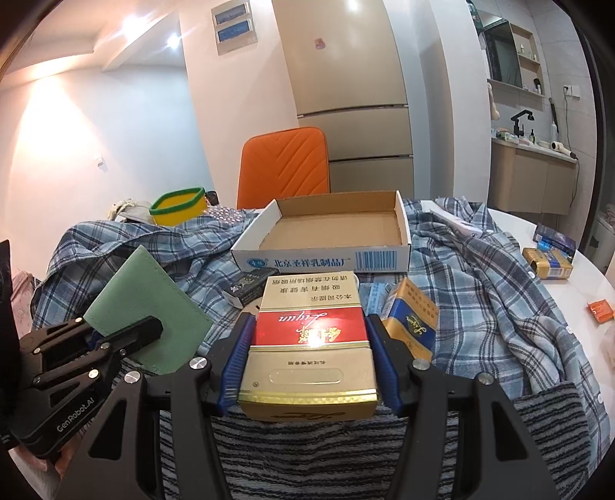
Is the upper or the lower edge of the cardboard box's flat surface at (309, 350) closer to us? Lower.
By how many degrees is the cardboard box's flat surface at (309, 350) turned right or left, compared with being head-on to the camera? Left by 8 degrees.
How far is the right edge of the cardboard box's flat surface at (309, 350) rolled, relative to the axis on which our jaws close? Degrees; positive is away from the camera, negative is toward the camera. -7
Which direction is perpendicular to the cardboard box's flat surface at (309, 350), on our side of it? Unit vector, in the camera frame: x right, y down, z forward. (-0.12, -0.86, -0.50)
